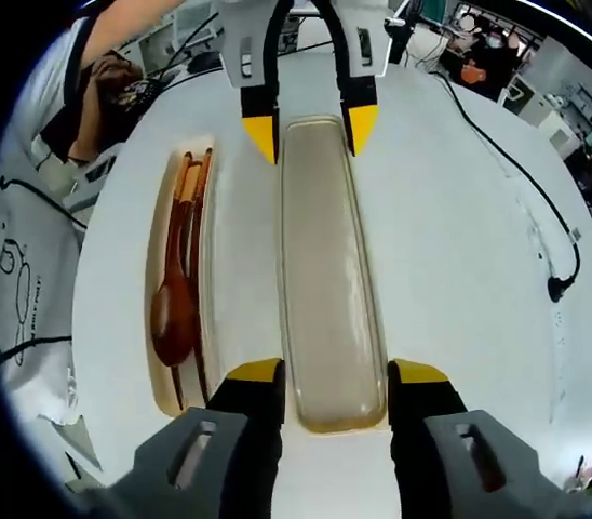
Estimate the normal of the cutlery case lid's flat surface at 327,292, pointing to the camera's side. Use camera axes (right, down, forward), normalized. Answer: x=-0.15, y=-0.34, z=-0.93
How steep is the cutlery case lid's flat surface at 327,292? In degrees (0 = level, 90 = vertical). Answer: 8 degrees
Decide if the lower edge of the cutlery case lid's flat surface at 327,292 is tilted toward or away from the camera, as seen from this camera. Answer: toward the camera
